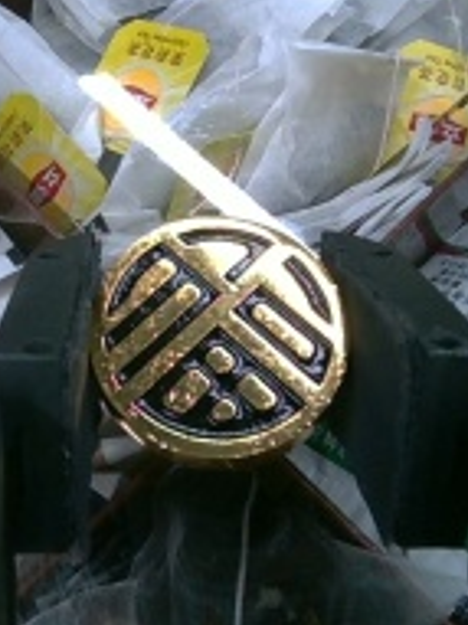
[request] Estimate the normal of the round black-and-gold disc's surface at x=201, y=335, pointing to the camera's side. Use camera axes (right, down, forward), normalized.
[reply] x=0.01, y=-0.31, z=-0.95
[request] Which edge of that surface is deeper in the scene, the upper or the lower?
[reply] Upper
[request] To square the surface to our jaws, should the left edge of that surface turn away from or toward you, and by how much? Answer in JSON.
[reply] {"turn": "toward", "degrees": 6}
